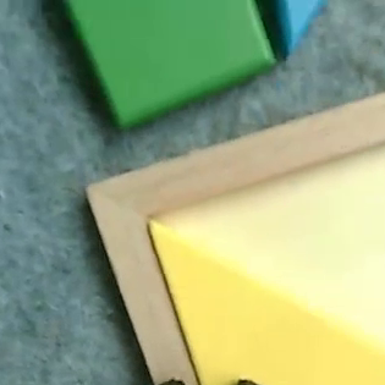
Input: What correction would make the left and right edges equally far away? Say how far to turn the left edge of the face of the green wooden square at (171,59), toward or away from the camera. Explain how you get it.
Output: Normal (right, down, forward): x=0.00, y=0.03, z=-1.00
Result: turn it 2° toward the camera
